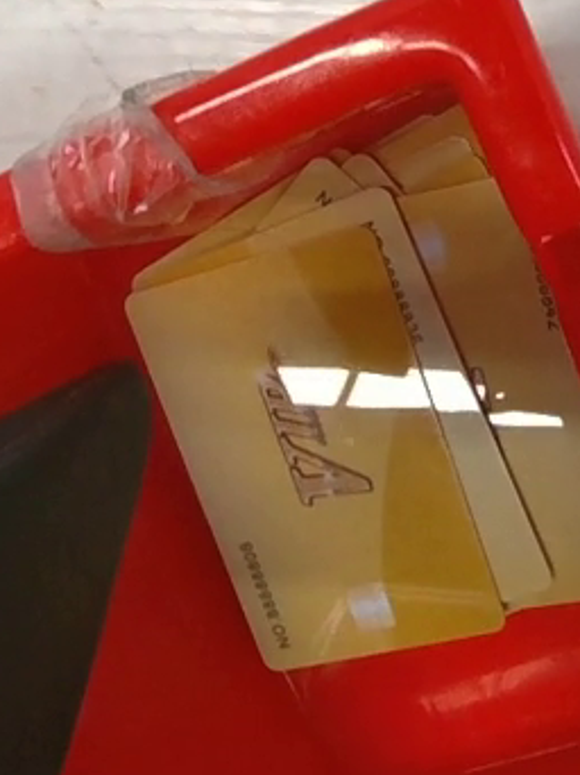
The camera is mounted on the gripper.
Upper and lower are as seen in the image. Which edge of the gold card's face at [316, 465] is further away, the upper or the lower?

the lower edge

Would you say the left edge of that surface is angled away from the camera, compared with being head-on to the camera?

yes

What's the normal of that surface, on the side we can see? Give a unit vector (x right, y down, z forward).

(-0.27, 0.37, -0.89)

